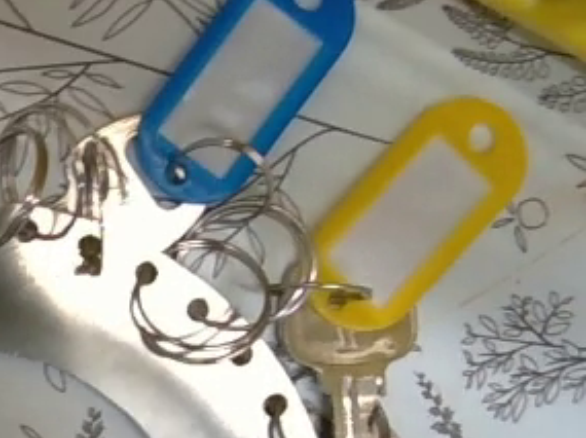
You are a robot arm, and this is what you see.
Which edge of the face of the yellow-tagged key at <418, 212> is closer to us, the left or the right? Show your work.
Normal (right, down, forward): x=0.39, y=-0.05, z=-0.92
Result: the left edge
